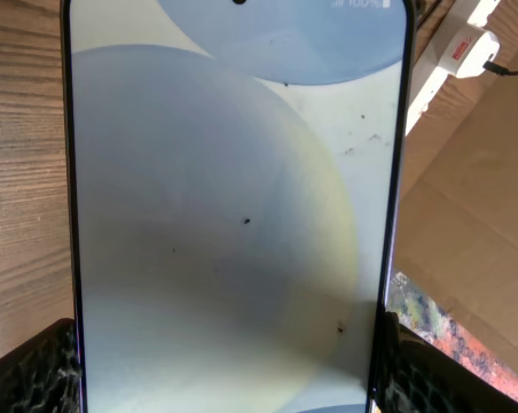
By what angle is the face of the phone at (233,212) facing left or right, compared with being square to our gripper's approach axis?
right by 2 degrees
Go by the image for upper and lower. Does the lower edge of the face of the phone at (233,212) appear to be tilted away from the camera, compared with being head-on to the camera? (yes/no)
yes
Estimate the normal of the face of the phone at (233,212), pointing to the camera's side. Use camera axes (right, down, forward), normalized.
x=0.10, y=0.24, z=-0.96
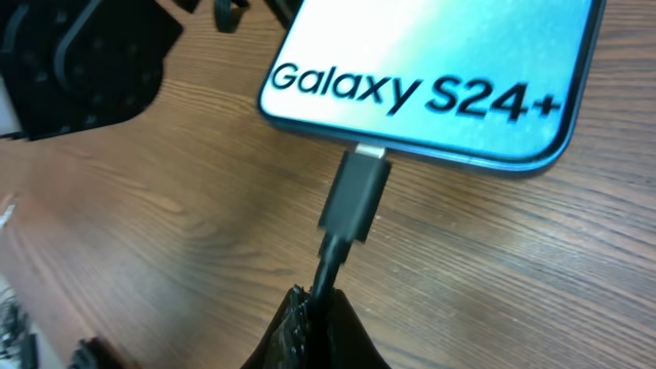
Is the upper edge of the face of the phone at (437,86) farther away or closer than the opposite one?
farther away
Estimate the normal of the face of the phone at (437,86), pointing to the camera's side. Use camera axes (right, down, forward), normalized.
x=-0.38, y=-0.31, z=-0.87
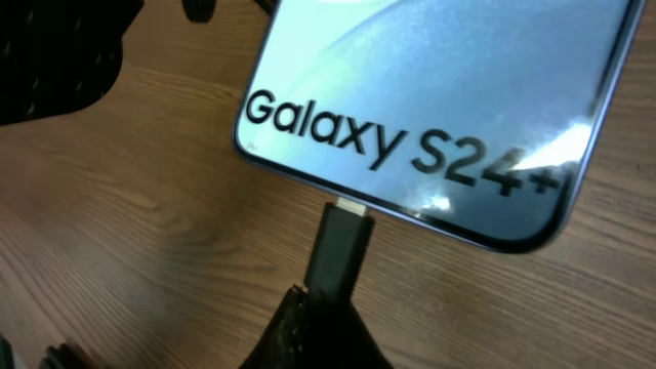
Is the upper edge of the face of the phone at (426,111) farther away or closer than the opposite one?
farther away
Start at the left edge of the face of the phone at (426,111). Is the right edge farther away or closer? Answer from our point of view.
closer
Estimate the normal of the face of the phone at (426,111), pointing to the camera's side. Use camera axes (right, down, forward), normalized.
x=-0.40, y=-0.14, z=-0.91
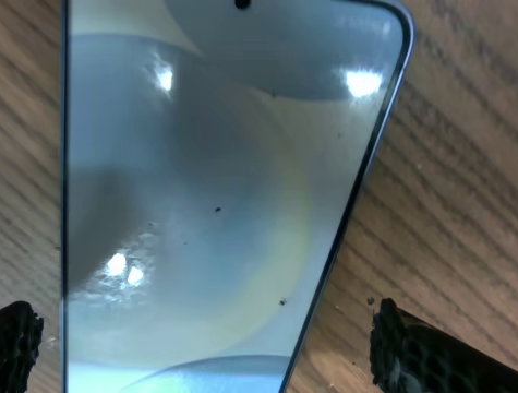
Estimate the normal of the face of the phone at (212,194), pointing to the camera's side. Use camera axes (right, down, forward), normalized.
x=0.10, y=0.39, z=-0.92
